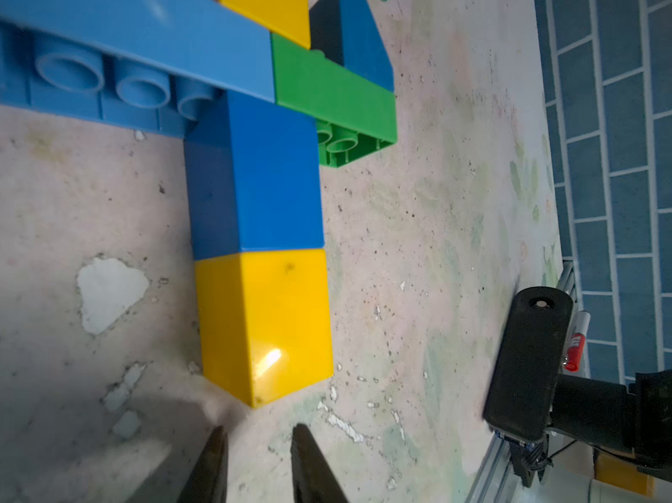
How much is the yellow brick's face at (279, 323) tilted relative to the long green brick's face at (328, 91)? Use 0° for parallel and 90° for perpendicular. 2 degrees.
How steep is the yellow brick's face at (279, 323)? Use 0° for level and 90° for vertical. 2 degrees.
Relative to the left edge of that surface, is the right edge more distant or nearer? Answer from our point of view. More distant.
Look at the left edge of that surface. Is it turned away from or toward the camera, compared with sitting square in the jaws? Toward.
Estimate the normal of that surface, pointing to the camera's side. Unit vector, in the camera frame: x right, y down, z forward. [0.75, -0.05, -0.66]
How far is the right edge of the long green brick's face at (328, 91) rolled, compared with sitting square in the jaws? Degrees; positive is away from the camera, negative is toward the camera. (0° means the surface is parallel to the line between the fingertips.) 33
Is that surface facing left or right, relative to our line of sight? Right.
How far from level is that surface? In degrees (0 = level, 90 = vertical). 4 degrees.
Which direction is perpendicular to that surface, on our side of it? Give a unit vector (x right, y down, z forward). [0.74, -0.02, -0.67]
